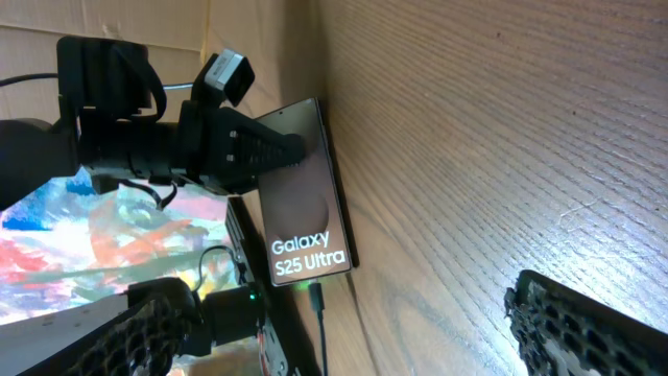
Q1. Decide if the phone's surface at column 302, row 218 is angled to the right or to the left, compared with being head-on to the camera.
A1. to the left

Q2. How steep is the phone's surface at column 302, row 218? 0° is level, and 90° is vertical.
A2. 40°

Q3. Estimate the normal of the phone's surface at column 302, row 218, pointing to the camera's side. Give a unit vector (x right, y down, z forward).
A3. [-0.35, -0.10, -0.93]

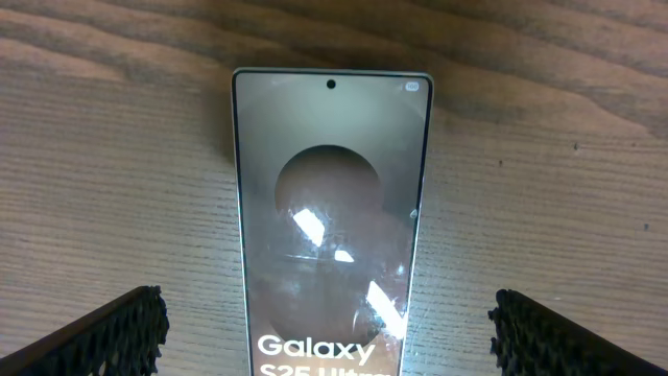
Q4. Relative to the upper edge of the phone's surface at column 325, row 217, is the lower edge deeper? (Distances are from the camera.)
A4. yes

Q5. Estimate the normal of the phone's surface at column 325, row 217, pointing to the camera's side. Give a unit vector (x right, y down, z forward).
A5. [-0.03, 0.30, -0.95]

